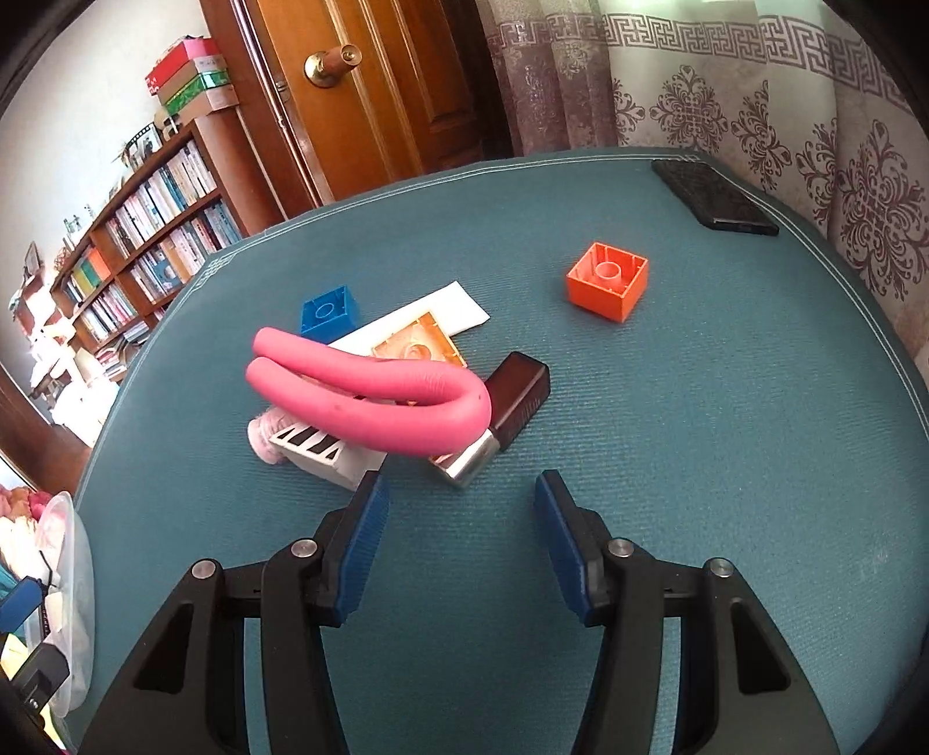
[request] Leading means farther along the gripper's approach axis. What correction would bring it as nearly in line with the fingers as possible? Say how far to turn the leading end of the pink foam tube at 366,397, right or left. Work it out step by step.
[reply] Ends: left 247,362; right 487,430
Axis, right to left (right, down, forward): x=-0.90, y=-0.19, z=0.39
Fingers: x=-0.02, y=-0.23, z=0.97
Result: turn it right by 64°
